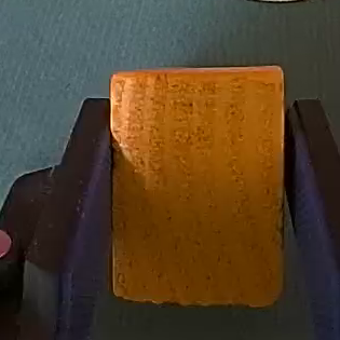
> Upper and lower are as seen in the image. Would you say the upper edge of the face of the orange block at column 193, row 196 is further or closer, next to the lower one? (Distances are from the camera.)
Closer.
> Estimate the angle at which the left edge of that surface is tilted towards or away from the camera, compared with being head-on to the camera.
7° away.
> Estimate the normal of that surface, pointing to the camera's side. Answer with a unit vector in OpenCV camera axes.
[-0.15, 0.28, -0.95]
